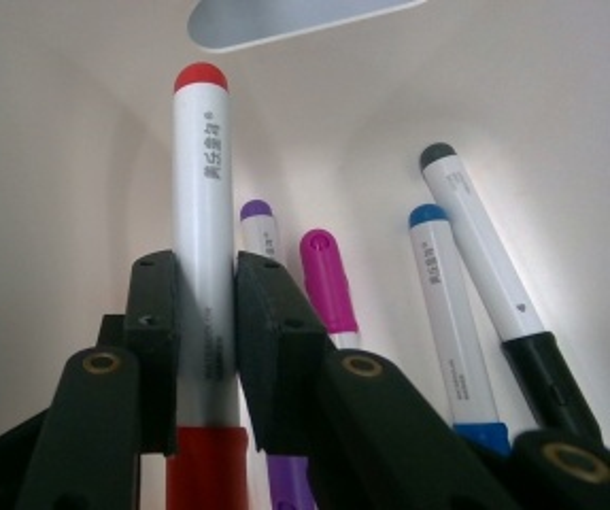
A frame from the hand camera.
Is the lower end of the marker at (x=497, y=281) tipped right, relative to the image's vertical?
yes
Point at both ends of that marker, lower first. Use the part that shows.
(x=575, y=443) and (x=432, y=145)
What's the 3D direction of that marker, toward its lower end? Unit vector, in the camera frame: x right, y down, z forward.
[0.29, 0.92, -0.26]
